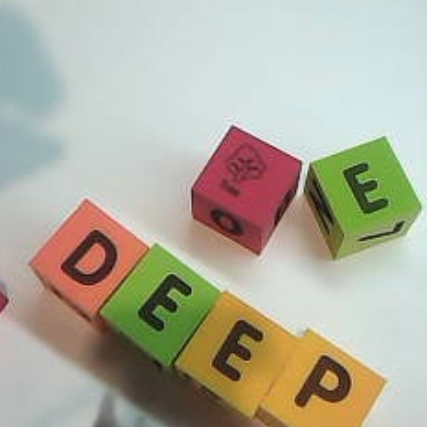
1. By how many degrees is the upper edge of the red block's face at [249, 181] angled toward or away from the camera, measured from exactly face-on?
away by 22 deg
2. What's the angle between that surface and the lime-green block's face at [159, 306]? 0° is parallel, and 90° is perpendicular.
1 deg
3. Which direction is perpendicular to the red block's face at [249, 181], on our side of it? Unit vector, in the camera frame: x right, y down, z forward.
[-0.01, -0.33, -0.94]
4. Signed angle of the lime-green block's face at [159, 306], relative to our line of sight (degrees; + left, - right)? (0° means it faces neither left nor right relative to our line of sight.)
3
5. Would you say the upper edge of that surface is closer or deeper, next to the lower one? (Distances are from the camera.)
deeper
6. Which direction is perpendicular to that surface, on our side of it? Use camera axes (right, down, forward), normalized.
[0.01, -0.34, -0.94]
